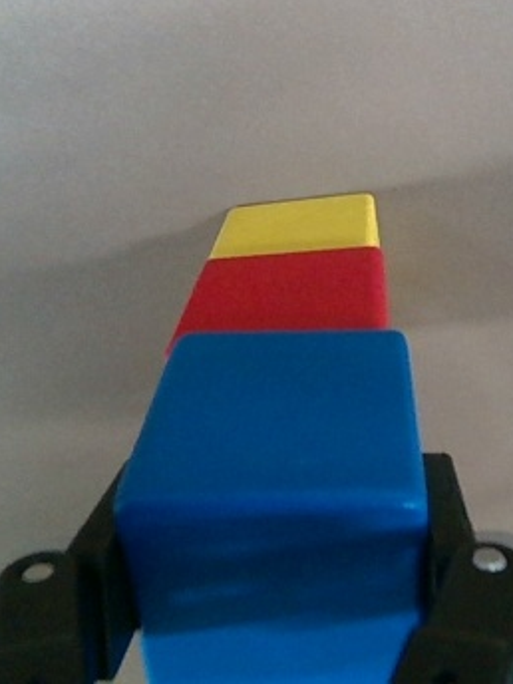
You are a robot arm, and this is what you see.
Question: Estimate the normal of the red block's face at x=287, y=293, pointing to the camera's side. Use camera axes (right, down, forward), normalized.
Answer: (-0.13, -0.86, -0.50)

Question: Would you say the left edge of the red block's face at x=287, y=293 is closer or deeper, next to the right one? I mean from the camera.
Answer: Deeper.

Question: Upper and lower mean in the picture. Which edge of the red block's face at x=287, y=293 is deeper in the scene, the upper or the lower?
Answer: Upper.

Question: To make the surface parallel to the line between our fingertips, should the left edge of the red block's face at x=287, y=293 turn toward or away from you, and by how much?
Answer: Turn it toward me by 4 deg.

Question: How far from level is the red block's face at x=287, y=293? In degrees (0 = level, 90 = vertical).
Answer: 89 deg.

